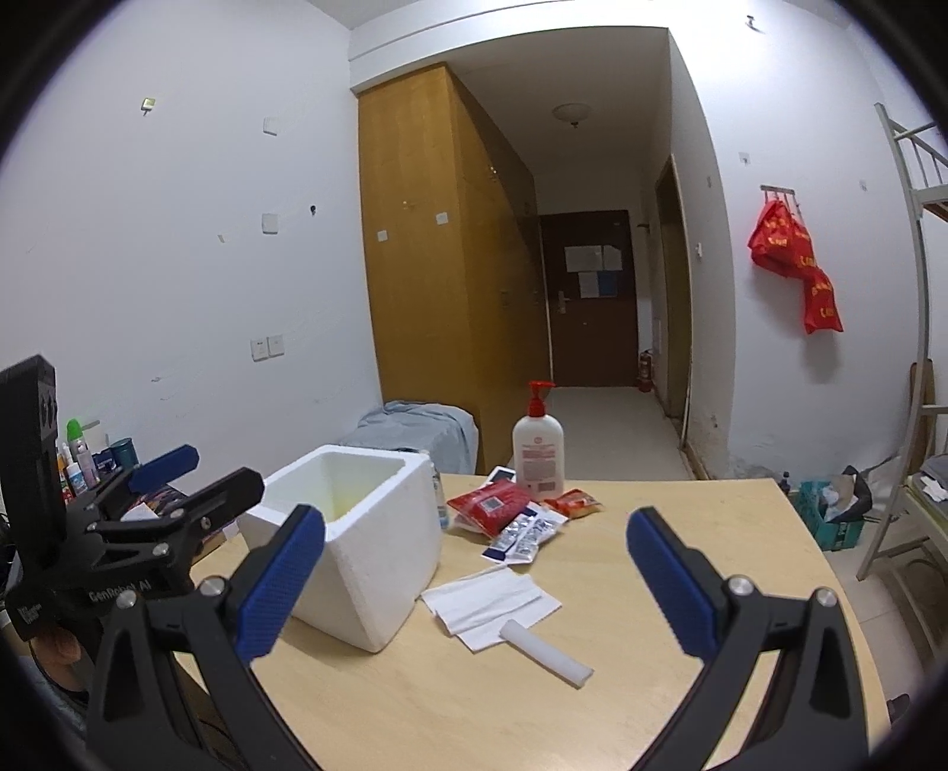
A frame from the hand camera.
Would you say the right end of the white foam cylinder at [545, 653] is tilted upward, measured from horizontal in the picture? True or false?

False.

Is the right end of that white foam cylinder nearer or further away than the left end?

Nearer.

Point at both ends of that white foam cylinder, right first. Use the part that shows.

[587, 680] and [503, 625]

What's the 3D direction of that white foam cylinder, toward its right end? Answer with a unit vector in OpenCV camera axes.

x=0.63, y=0.10, z=-0.77

